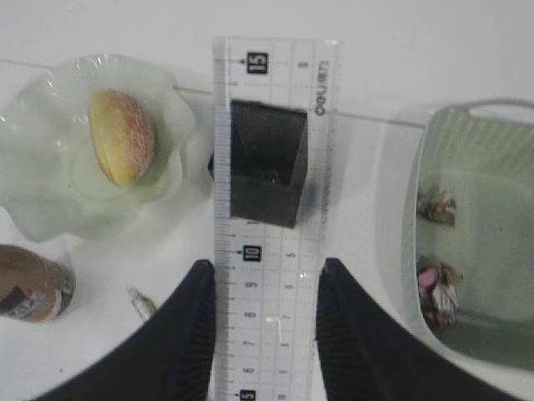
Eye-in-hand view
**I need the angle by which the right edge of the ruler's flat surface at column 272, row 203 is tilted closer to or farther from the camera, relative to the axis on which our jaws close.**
Closer to the camera by 3°

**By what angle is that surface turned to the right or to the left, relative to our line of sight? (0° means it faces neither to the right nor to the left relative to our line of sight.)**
To the left by 1°

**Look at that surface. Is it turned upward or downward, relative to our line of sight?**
Downward

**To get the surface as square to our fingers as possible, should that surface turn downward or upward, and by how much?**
Turn it downward by 1°

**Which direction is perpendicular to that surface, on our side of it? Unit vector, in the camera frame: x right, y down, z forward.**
[-0.02, 0.43, -0.90]

